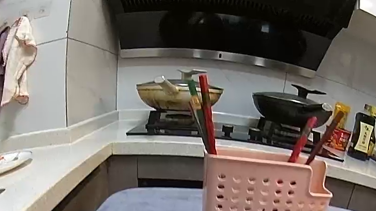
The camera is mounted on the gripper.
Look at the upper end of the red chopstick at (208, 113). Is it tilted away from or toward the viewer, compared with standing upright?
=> toward
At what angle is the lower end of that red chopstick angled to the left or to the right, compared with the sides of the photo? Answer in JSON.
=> {"direction": "right", "degrees": 8}
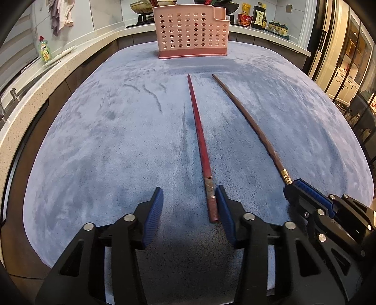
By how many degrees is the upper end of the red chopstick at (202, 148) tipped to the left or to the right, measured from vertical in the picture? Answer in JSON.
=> {"direction": "left", "degrees": 10}
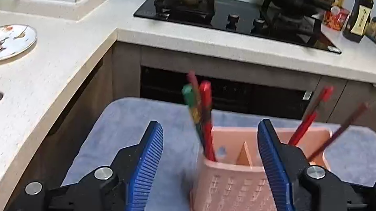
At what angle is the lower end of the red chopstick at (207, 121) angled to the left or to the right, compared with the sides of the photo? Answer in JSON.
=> {"direction": "right", "degrees": 4}
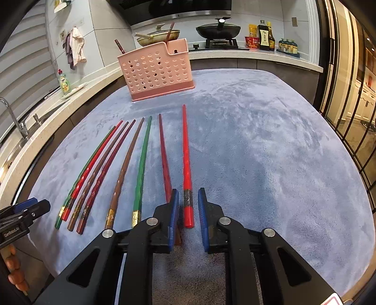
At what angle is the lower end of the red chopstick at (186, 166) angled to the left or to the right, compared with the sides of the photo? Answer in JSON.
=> {"direction": "right", "degrees": 3}
